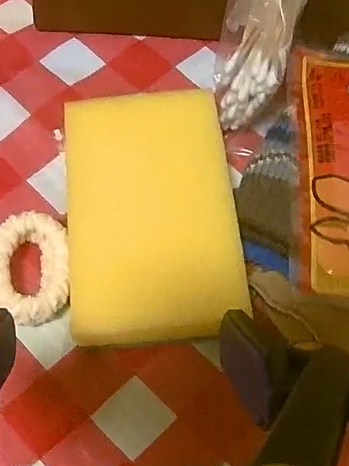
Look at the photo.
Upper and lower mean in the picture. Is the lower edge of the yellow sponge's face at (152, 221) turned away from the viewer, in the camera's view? No
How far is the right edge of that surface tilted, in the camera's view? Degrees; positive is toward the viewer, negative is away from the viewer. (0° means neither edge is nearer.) 0
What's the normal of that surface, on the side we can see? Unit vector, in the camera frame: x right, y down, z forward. [0.04, -0.37, -0.93]
